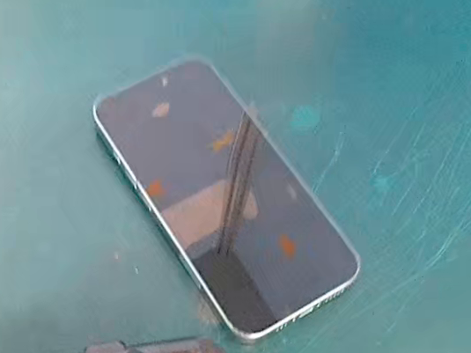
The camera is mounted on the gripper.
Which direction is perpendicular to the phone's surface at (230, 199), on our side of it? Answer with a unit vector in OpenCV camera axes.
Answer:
x=0.12, y=-0.63, z=-0.77
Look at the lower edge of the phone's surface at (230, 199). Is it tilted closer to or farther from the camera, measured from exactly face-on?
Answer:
Closer.
